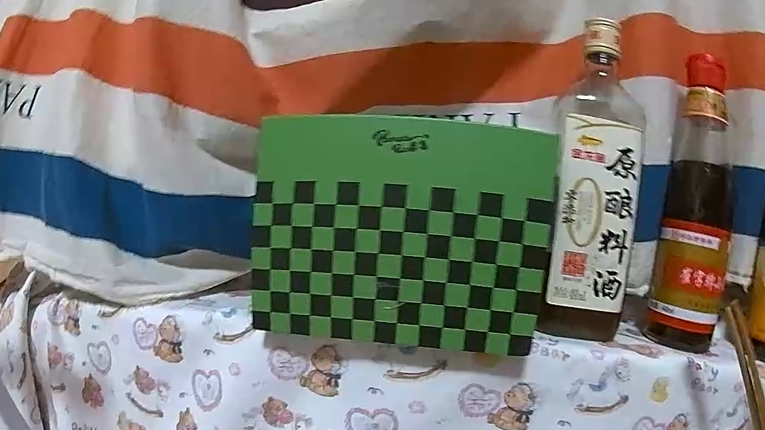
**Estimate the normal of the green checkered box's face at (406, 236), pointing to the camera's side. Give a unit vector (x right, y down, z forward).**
(-0.16, 0.01, -0.99)

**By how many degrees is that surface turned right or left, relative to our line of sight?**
6° left

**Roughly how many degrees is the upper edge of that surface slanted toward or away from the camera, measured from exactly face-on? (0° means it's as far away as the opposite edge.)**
4° toward the camera

